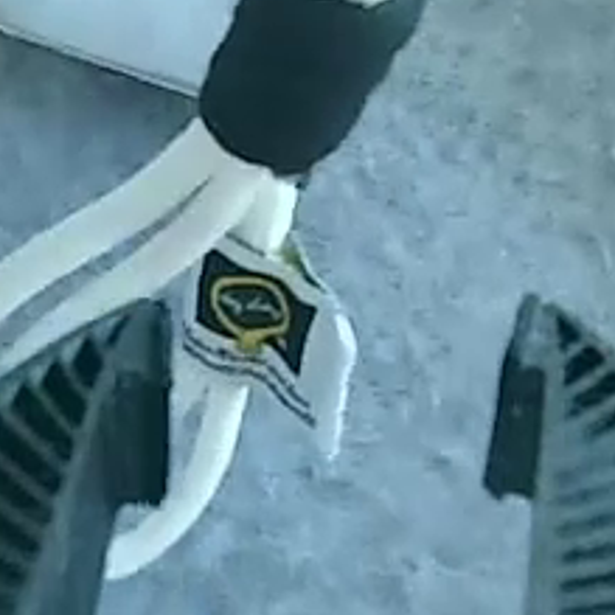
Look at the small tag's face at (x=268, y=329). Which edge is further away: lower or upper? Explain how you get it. Normal (right, down, forward): x=-0.34, y=0.66, z=-0.67
Result: lower
